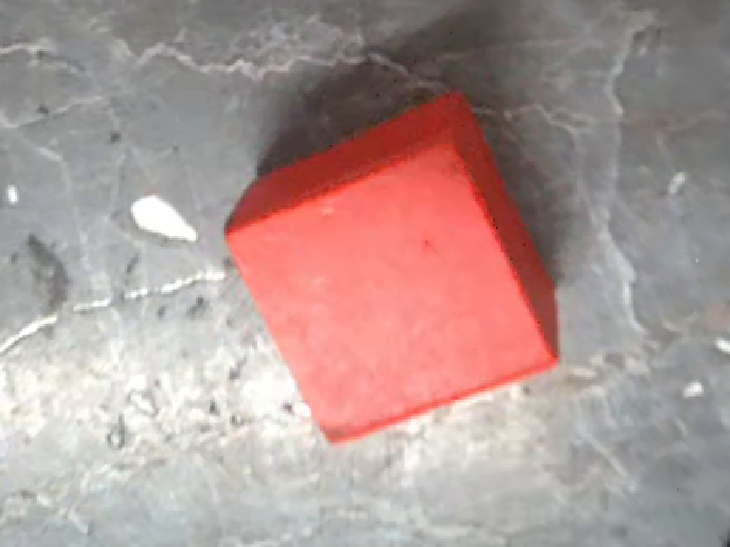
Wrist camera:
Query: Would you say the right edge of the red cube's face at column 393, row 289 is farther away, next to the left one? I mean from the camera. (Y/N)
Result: N
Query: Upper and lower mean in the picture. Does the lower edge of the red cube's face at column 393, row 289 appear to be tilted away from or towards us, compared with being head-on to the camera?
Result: Away.
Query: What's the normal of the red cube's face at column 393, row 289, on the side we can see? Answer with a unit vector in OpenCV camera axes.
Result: x=-0.15, y=0.46, z=-0.88
